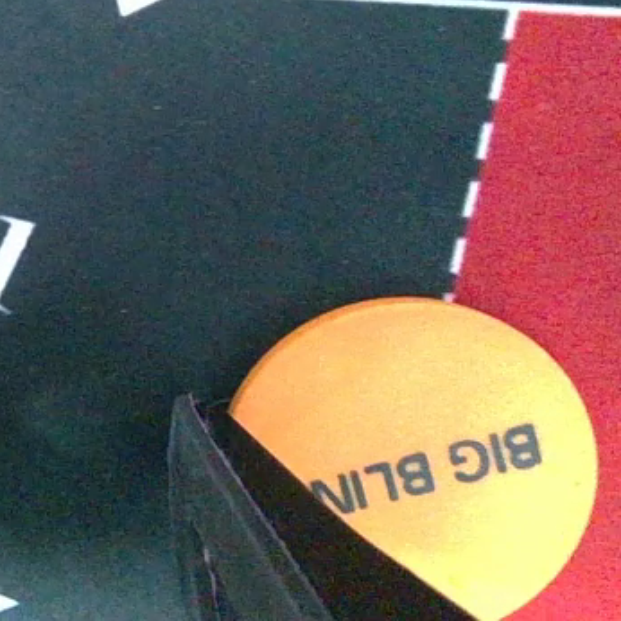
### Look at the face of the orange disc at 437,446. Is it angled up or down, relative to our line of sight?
down

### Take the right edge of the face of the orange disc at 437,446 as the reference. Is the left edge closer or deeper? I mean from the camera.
closer

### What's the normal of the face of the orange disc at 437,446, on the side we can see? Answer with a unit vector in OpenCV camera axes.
(0.28, 0.19, -0.94)

